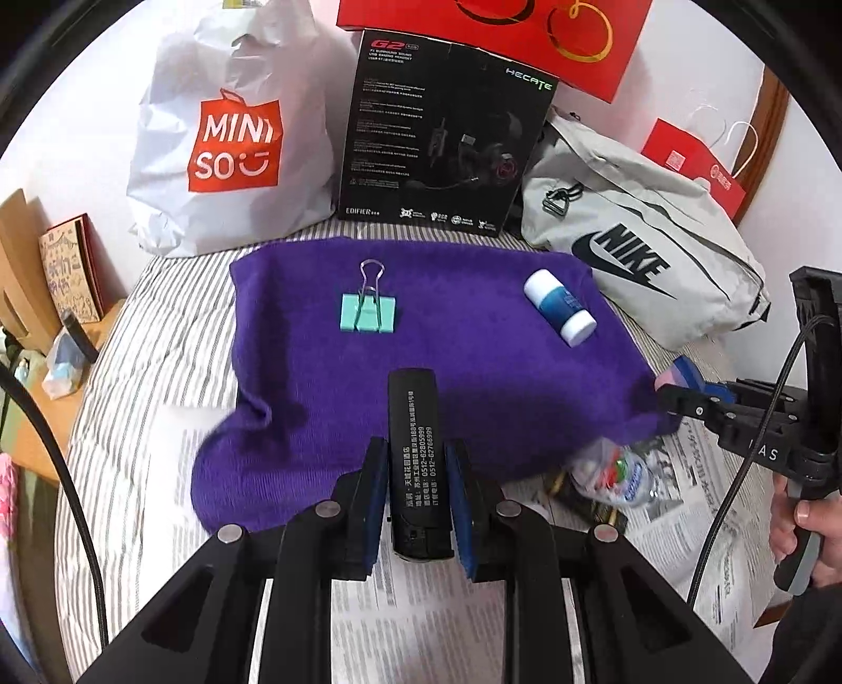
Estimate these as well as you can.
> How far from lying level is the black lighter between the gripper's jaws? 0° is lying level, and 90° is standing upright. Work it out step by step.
Ends: lower column 425, row 561; upper column 409, row 368
Axis, upper to lower (right, down, forward): [0.08, 0.79, -0.61]
Up: [0.18, -0.65, -0.74]
Result: 3 degrees
